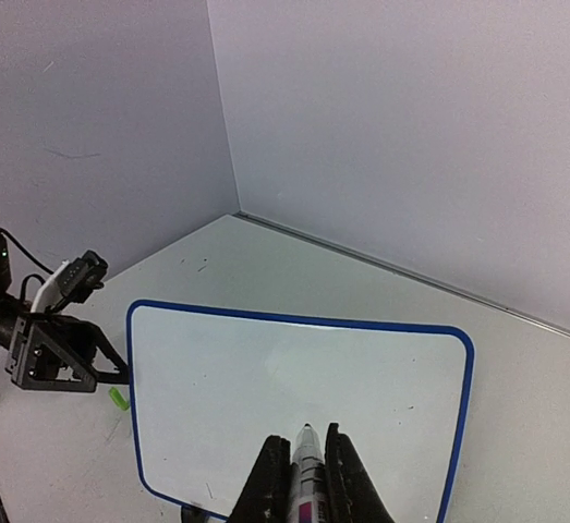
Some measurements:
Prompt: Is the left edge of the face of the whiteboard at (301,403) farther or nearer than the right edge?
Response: Farther

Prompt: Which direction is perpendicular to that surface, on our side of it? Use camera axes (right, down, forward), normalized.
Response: (-0.33, 0.01, -0.94)

